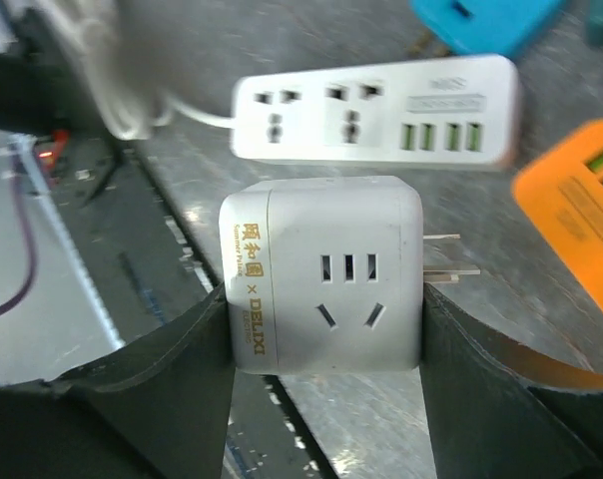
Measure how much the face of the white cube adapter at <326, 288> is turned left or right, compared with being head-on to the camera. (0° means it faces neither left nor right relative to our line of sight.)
4° left.
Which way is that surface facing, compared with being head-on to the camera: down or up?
Down.
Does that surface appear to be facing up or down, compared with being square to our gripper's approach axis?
Up.
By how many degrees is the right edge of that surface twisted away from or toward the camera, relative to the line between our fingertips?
3° toward the camera.
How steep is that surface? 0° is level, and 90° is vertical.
26°.
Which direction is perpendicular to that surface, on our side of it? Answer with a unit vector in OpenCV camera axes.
[-0.13, 0.21, -0.97]
